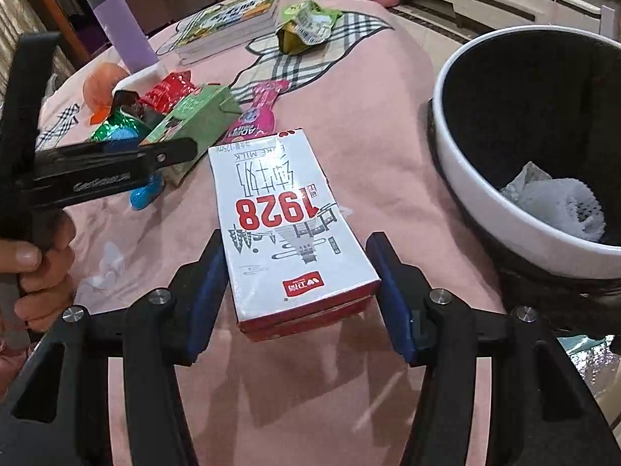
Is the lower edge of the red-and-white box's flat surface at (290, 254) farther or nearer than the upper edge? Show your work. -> Normal (right, down, forward): [0.00, -0.55, -0.83]
Result: Nearer.
